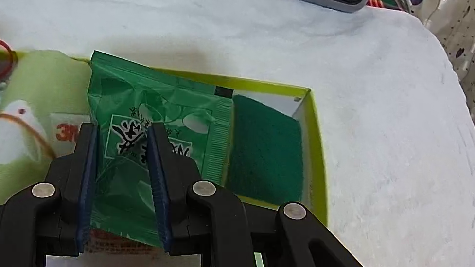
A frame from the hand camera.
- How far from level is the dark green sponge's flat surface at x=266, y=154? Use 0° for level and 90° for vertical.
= 20 deg
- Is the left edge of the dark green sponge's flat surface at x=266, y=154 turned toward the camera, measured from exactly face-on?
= Yes
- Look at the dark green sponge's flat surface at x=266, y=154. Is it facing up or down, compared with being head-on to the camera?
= Up
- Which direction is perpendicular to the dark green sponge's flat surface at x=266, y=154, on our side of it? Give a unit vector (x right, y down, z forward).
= x=0.54, y=-0.36, z=-0.76
